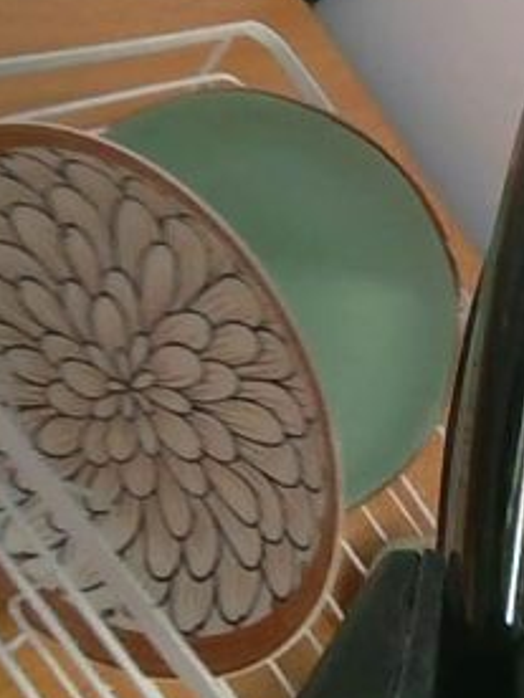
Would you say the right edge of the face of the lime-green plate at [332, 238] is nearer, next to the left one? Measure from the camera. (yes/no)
Yes

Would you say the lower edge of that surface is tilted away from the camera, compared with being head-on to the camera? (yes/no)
Yes

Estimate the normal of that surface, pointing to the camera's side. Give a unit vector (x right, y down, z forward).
x=-0.30, y=0.27, z=-0.92

